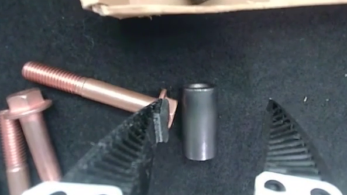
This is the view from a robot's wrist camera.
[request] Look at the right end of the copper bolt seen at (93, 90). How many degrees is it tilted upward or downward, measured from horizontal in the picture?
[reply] 17° downward
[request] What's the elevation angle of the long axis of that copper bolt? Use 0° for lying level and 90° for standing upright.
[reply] 1°
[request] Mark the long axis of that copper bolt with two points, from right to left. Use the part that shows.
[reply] (153, 108) and (22, 68)
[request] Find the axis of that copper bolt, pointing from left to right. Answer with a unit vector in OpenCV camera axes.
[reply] (0.95, 0.30, 0.03)
